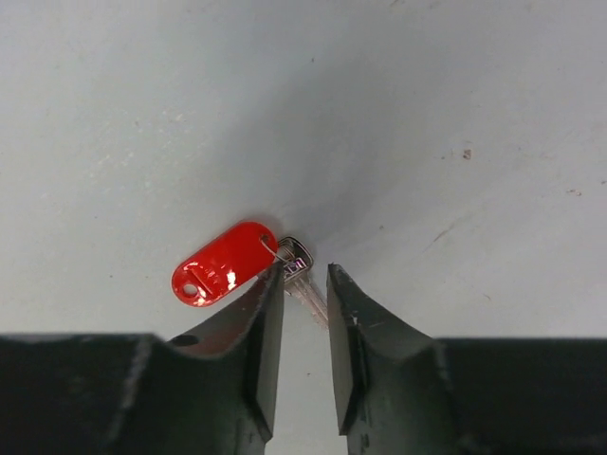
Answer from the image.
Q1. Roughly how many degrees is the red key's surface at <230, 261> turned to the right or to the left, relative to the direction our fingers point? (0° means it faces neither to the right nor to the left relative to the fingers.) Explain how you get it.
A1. Normal (right, down, forward): (0.05, 0.16, -0.99)
Fingers: (0.01, -0.77, 0.64)
Result: 5 degrees to the right

